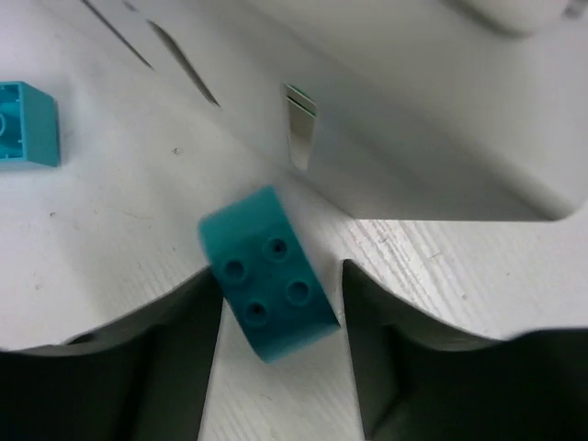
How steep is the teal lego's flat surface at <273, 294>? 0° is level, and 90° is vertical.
2 degrees
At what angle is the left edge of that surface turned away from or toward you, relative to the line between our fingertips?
Toward me by 1 degree
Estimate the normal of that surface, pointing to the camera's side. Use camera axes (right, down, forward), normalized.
(0.01, -0.04, -1.00)
